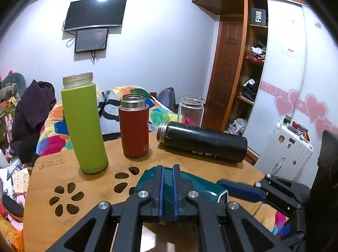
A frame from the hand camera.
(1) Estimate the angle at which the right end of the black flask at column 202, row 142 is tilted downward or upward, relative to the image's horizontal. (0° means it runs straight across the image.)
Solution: down by 14°
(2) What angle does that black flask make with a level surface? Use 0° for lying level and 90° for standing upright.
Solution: 2°
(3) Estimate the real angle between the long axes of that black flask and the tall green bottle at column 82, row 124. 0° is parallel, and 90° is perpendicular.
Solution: 87°
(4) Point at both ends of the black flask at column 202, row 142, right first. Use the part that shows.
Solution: column 246, row 153 and column 157, row 131
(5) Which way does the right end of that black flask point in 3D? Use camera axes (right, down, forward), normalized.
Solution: (0.95, 0.22, -0.21)
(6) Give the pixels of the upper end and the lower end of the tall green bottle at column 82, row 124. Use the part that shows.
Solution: column 75, row 74 and column 97, row 172
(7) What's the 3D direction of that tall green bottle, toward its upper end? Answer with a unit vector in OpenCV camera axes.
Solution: (0.06, -0.90, -0.43)
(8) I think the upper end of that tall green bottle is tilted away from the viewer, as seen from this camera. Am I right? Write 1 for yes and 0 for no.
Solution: 0
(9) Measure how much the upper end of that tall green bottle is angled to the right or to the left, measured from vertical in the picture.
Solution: left by 12°
